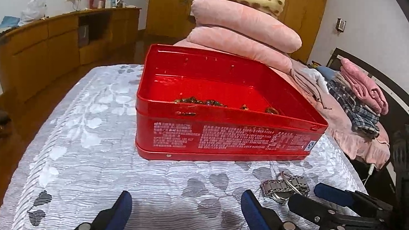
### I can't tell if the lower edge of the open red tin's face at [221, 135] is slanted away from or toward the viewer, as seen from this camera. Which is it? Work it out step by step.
Normal (right, down, forward): (0.20, 0.57, -0.80)
Result: Away from the viewer

